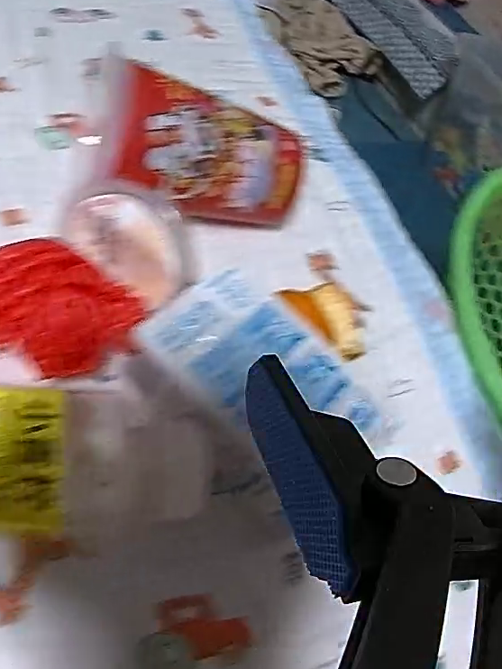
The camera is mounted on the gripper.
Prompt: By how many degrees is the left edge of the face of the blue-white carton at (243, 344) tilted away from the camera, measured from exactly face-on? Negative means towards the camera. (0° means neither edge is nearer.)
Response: -23

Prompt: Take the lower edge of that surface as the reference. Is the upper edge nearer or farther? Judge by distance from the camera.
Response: farther

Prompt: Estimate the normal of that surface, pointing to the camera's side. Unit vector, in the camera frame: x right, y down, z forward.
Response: [0.35, -0.48, -0.80]

